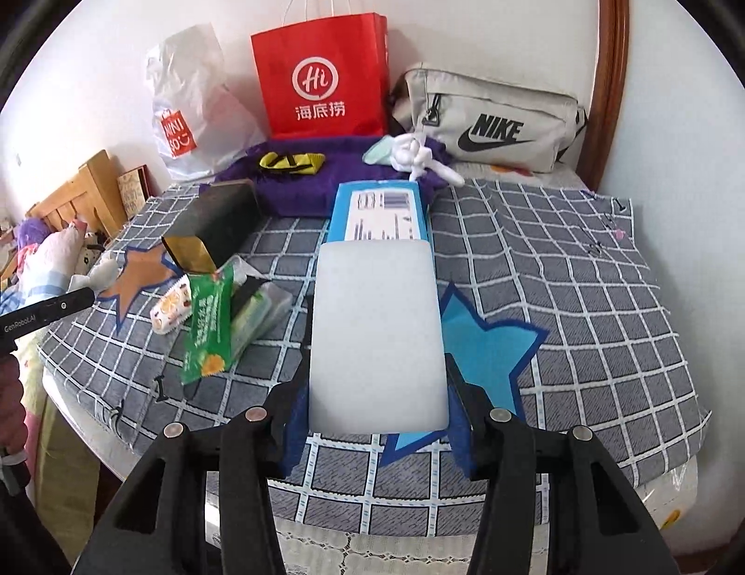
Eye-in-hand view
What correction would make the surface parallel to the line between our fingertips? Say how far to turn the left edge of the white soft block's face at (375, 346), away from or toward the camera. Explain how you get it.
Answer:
Normal (right, down, forward): x=-0.05, y=-0.46, z=-0.89
Line between the fingertips: x=1.00, y=0.00, z=-0.02
Result: turn it 2° toward the camera
